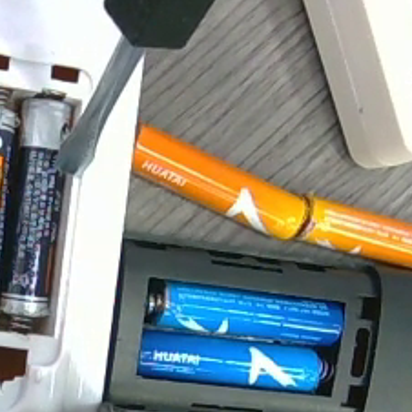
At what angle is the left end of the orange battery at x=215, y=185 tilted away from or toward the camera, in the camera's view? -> toward by 20°
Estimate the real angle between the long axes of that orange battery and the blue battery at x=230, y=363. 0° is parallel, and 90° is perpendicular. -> 16°
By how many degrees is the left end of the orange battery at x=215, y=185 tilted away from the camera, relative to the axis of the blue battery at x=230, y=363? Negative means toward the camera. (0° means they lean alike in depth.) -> 4
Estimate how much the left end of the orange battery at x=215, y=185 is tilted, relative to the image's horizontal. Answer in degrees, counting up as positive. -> 25
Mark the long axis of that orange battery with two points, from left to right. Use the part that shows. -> x=131, y=145 and x=303, y=226
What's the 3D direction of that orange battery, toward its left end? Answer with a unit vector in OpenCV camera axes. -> [-0.84, -0.41, -0.34]
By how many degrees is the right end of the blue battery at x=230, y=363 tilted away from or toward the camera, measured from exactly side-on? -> away by 27°
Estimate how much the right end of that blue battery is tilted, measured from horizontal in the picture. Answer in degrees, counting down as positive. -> 6
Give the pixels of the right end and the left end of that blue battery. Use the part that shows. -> x=328, y=372 and x=138, y=353
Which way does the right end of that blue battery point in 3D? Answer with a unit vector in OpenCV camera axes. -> [0.91, 0.15, 0.40]
